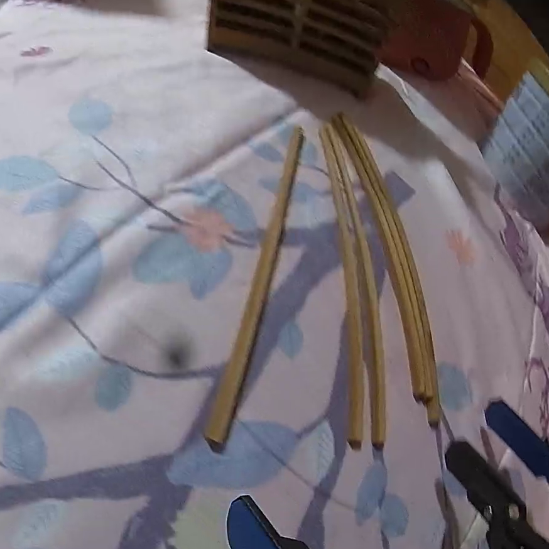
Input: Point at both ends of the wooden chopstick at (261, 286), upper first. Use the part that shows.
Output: (294, 126) and (208, 444)
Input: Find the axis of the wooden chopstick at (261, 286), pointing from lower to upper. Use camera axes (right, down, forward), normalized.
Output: [0.23, -0.79, 0.57]
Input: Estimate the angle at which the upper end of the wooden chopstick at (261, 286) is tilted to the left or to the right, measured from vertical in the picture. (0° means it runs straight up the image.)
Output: Right by 15°.
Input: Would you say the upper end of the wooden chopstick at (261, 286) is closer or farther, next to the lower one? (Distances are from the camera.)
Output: Farther.
